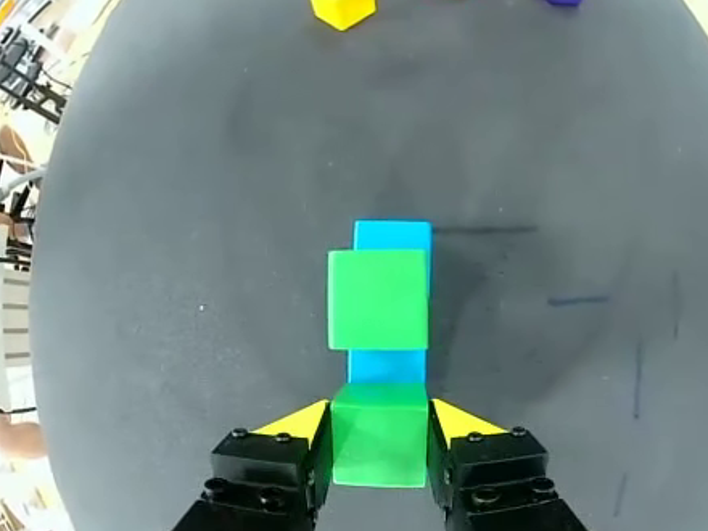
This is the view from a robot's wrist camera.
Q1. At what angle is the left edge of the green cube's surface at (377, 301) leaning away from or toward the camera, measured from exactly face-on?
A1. Away from the camera by 5 deg

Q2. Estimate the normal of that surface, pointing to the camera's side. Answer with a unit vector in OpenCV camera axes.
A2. x=-0.16, y=-0.12, z=-0.98

